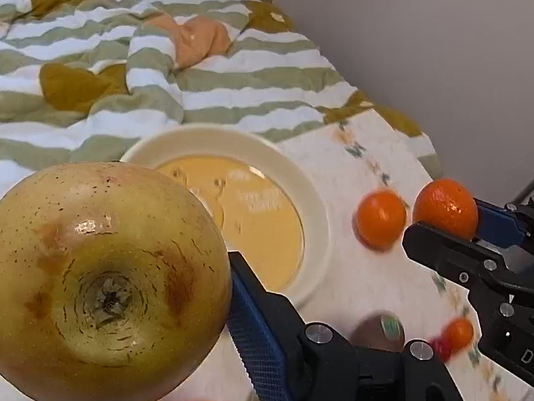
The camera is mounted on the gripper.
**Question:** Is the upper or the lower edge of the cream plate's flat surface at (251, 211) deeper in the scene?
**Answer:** upper

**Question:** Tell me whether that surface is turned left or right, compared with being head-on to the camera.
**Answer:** right

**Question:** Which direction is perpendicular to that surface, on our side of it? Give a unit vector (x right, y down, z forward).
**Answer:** x=0.34, y=-0.60, z=-0.72

